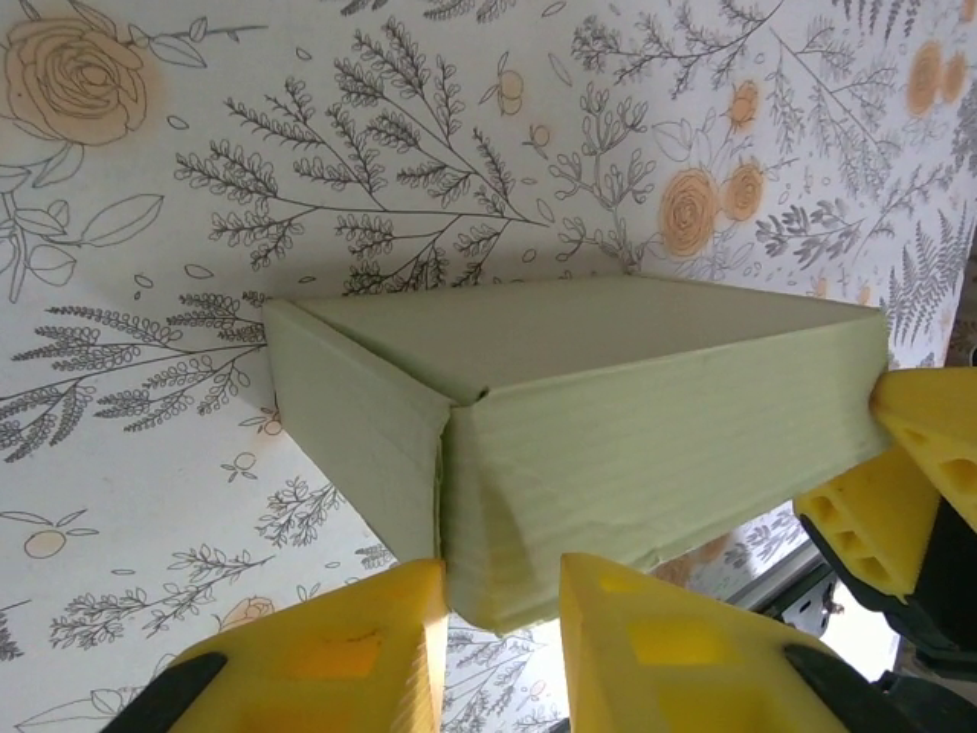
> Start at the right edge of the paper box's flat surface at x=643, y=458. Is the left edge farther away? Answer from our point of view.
No.
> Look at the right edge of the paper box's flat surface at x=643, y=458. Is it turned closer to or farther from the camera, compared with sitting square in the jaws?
Farther.
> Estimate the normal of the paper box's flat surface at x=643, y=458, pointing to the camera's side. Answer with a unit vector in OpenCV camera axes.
(0.56, 0.06, -0.83)
